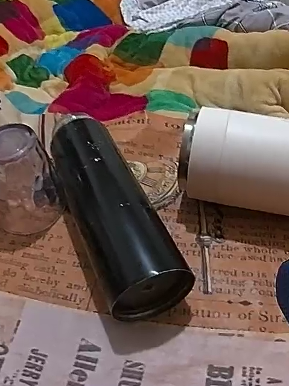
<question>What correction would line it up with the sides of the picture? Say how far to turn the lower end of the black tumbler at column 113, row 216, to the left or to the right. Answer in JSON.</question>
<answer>{"turn": "left", "degrees": 26}</answer>
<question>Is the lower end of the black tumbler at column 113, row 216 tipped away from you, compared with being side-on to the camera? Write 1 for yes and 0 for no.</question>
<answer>0</answer>
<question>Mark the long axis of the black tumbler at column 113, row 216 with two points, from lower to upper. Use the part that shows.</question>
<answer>column 161, row 312 and column 67, row 118</answer>
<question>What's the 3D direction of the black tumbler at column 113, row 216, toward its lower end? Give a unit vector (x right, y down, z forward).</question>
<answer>x=0.40, y=0.66, z=-0.64</answer>
